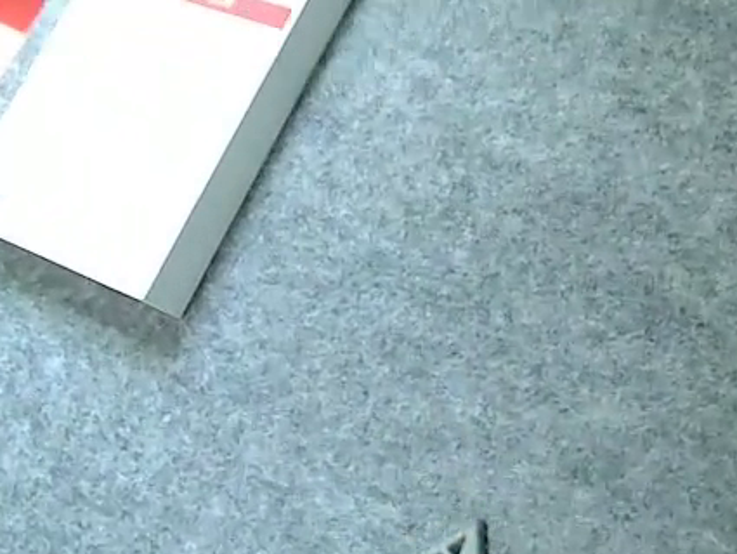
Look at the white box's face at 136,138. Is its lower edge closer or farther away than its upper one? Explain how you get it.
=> Normal (right, down, forward): (-0.39, -0.35, -0.85)
Result: Closer
